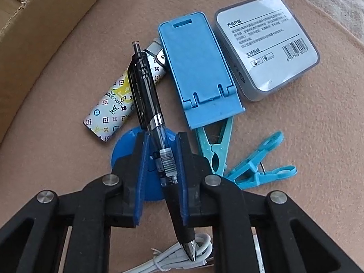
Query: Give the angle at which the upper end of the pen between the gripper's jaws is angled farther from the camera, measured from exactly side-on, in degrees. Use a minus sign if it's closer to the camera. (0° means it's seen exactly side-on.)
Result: 4
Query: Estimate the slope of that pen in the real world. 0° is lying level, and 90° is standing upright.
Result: 3°
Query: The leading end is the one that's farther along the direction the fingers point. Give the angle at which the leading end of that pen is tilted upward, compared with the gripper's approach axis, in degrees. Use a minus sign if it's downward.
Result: 54
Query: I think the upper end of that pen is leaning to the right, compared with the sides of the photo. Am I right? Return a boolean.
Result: false
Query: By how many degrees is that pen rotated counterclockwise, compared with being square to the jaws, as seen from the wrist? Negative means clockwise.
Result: 18
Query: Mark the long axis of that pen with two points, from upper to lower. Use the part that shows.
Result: [132, 42] and [192, 261]
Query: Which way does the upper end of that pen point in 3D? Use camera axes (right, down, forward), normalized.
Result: x=-0.28, y=-0.95, z=0.10
